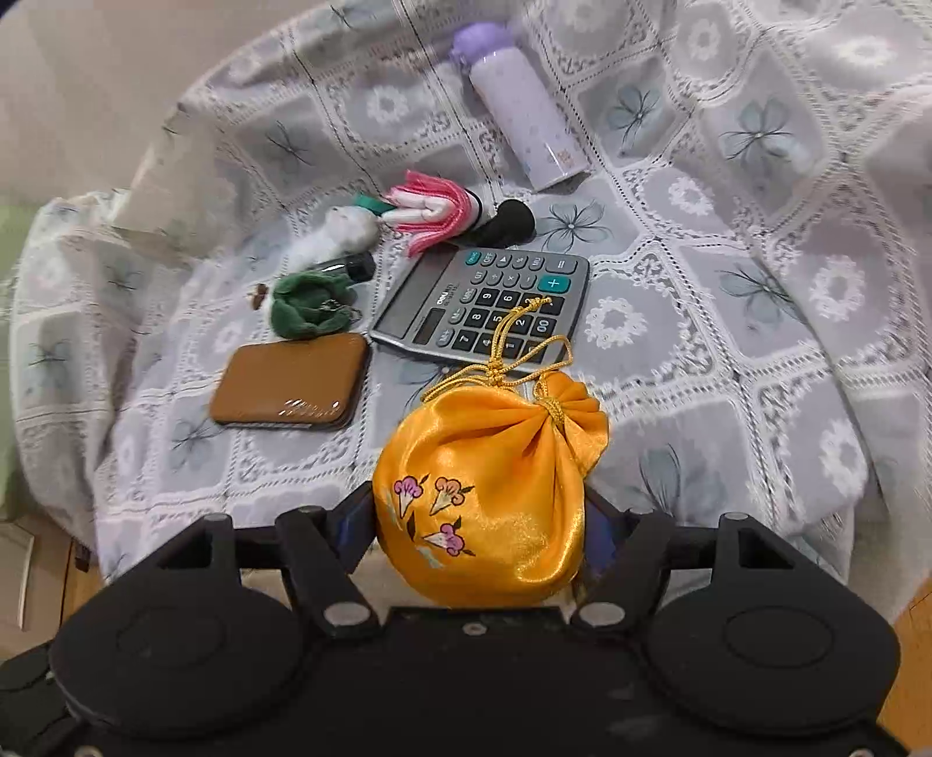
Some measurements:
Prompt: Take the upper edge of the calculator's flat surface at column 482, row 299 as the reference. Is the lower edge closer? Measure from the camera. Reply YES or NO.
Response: YES

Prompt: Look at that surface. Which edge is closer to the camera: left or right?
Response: The right edge.

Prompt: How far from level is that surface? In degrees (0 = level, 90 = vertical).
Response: 4°.

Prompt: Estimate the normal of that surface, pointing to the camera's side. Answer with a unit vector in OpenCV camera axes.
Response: [-0.25, -0.55, -0.79]

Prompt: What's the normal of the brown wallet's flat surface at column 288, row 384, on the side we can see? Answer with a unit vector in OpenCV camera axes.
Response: [-0.28, -0.53, -0.80]

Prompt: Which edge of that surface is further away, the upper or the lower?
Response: The upper edge.

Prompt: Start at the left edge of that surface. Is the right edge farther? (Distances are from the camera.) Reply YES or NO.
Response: NO

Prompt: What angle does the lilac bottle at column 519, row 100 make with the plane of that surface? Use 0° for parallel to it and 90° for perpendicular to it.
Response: 55°.

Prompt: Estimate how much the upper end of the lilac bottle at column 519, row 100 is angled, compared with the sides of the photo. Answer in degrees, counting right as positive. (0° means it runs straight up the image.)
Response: -30

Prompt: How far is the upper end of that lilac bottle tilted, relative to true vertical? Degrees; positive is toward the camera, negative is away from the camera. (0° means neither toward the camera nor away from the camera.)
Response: -34

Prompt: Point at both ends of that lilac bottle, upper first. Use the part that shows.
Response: column 471, row 23 and column 562, row 180

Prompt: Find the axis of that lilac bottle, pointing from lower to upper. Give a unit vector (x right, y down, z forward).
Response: [-0.47, -0.83, -0.31]

